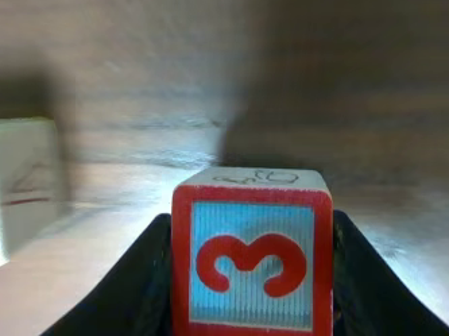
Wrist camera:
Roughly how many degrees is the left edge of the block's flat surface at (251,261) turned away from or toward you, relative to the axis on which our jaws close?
Away from me by 5°.
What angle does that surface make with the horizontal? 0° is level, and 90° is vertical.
12°.
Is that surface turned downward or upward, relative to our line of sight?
Downward.
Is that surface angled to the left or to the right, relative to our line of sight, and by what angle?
To the left by 5°.
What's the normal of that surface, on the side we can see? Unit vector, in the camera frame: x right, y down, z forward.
(-0.14, 0.08, -0.99)
